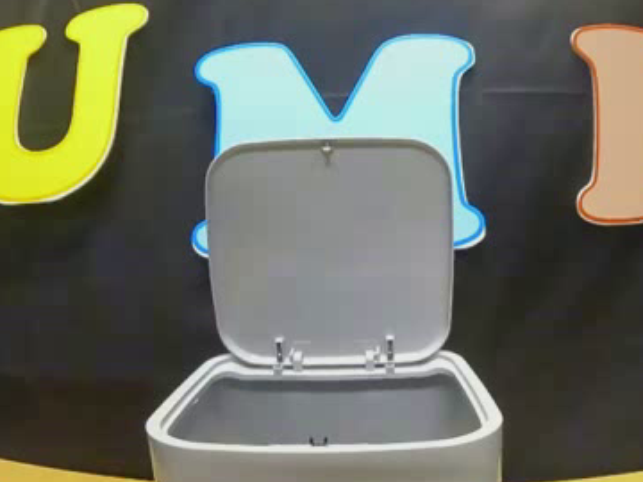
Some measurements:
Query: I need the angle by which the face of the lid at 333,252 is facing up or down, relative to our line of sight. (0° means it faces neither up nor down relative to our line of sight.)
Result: 14° down
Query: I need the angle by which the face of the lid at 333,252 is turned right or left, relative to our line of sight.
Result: 2° left
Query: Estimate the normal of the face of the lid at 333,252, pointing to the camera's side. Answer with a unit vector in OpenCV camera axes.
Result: x=-0.06, y=0.22, z=-0.97
